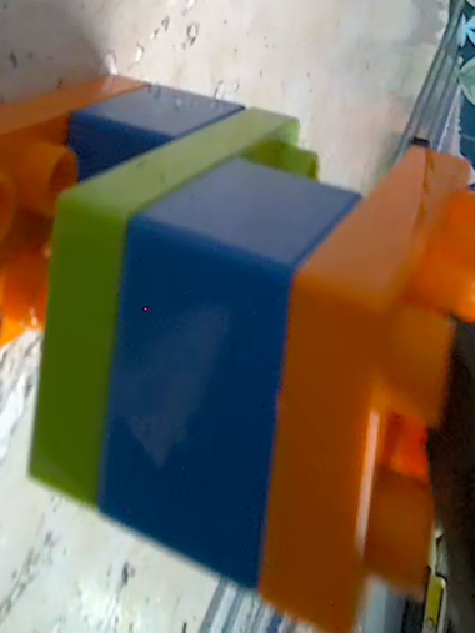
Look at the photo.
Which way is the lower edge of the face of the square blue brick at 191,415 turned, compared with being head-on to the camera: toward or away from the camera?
Away.

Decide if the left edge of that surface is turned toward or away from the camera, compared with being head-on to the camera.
Away.

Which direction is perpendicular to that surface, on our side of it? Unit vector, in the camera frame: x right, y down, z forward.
(-0.30, 0.40, -0.87)

